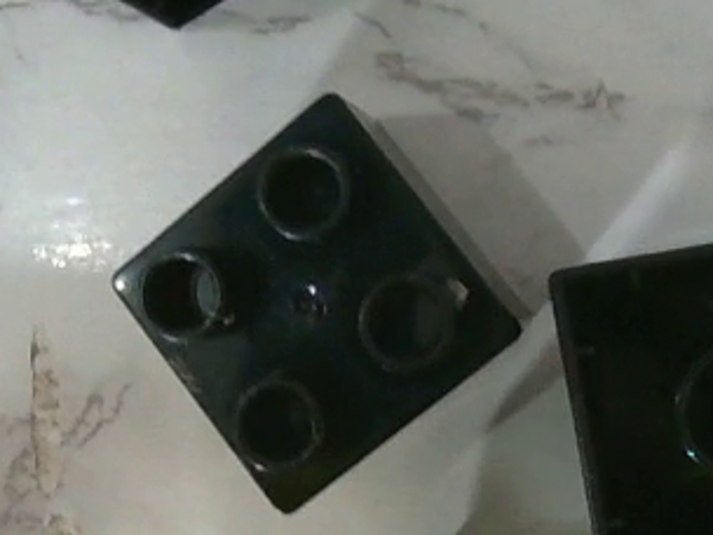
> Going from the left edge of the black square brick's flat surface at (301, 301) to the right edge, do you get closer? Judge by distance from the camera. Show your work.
Normal (right, down, forward): x=-0.22, y=0.00, z=-0.98
Result: Yes.
